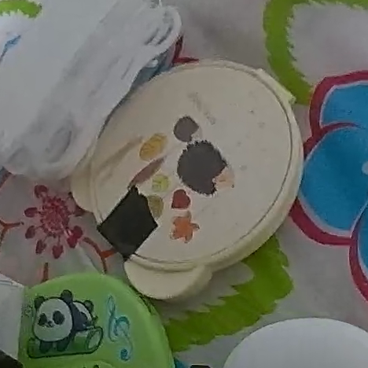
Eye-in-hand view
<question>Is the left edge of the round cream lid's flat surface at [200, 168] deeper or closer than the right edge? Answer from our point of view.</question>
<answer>Deeper</answer>
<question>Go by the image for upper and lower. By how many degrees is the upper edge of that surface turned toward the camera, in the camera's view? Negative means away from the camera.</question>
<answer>-24</answer>
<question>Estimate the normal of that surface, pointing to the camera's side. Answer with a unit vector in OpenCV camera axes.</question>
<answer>x=-0.40, y=-0.34, z=-0.85</answer>
